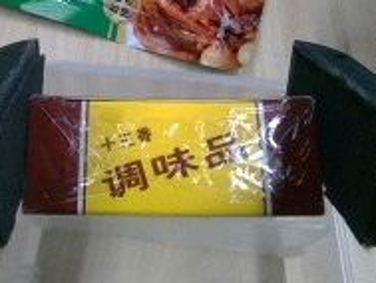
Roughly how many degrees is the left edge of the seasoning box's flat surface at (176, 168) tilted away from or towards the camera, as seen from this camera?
8° towards the camera.

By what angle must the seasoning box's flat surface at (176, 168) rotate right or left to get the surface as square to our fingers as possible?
Turn it 2° left.

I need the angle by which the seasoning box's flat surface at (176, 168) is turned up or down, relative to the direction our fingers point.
28° up.

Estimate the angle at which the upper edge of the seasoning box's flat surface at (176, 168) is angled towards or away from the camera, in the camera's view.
5° towards the camera.

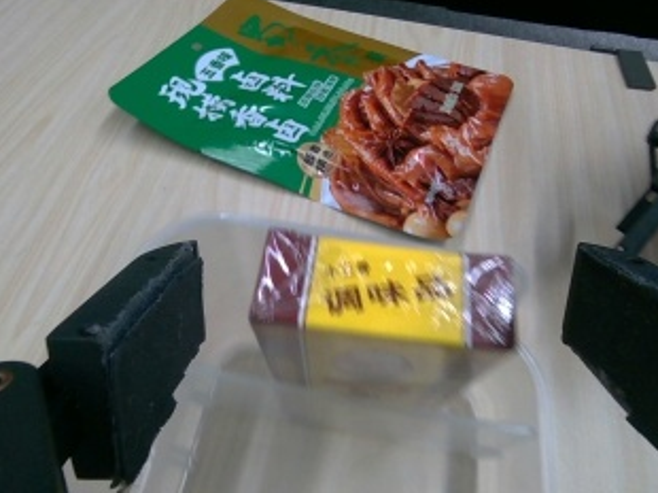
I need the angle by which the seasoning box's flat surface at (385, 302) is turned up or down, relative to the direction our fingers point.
43° up.

